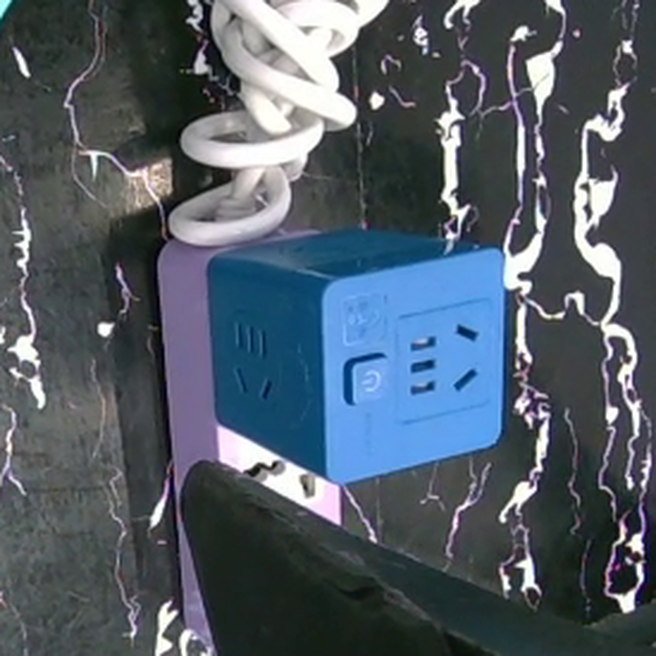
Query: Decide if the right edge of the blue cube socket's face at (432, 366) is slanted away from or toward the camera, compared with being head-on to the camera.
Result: away from the camera
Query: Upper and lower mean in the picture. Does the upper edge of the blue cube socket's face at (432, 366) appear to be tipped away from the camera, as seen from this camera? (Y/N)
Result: N
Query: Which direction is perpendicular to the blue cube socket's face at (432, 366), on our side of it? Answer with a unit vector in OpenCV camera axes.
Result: x=0.59, y=0.17, z=-0.79
